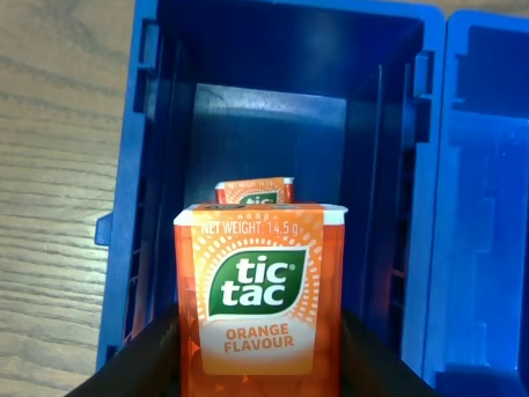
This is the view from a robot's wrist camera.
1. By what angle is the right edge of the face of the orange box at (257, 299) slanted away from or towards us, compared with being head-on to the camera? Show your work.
Normal (right, down, forward): (0.09, 0.05, -0.99)
Result: away from us by 4 degrees
